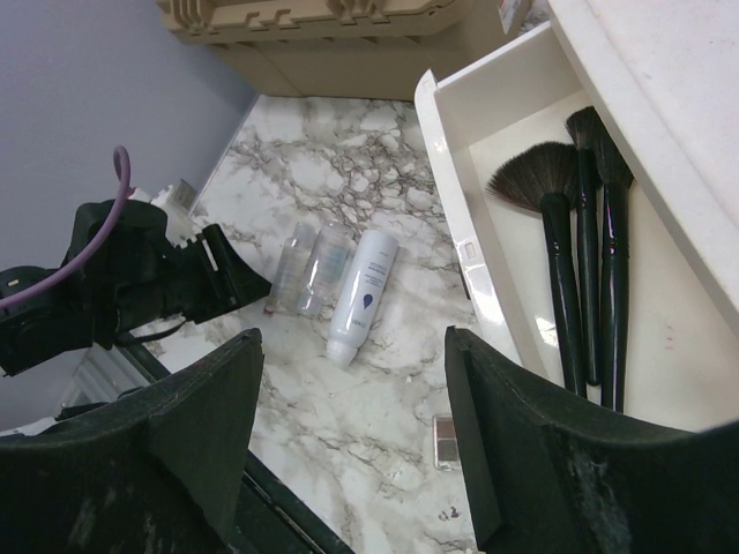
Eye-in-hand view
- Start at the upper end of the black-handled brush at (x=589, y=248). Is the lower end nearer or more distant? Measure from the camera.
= Nearer.
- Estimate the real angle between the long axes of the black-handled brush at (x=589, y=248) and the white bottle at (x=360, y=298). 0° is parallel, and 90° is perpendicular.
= 15 degrees.
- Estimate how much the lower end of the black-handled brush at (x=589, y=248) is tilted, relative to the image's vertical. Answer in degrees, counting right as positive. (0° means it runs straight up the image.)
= 1
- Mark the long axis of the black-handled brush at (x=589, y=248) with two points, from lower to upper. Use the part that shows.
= (x=591, y=384) and (x=585, y=107)
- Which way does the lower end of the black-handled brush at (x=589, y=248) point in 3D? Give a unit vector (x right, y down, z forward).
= x=-0.10, y=0.96, z=-0.25
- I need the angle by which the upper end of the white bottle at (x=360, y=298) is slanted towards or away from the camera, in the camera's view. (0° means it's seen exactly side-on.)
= 5 degrees away.
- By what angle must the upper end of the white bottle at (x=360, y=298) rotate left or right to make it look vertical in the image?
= Turn it 19 degrees left.
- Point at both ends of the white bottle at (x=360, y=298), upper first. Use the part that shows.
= (x=383, y=232) and (x=336, y=364)
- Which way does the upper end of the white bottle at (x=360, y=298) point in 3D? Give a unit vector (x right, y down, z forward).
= x=0.33, y=-0.93, z=0.14
